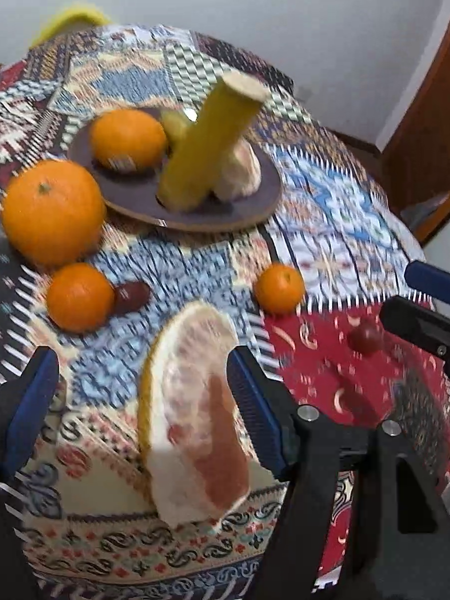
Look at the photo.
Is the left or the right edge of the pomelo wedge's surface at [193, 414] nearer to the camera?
Left.
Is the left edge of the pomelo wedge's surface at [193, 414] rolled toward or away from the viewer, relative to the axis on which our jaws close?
Toward.
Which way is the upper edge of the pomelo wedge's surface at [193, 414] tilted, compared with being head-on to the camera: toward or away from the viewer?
Away.
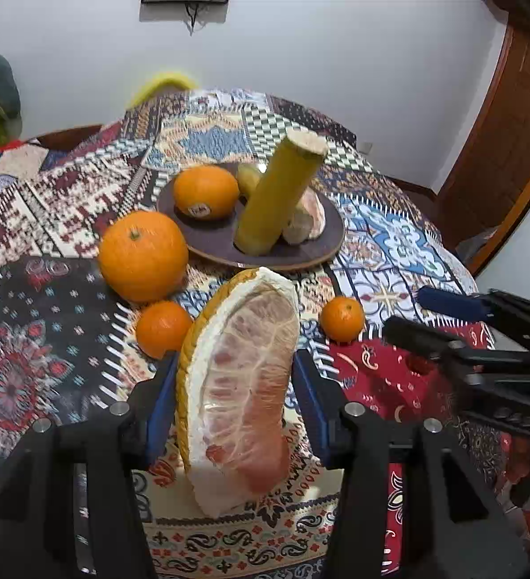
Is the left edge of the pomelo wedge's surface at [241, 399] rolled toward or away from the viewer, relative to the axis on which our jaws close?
Toward.
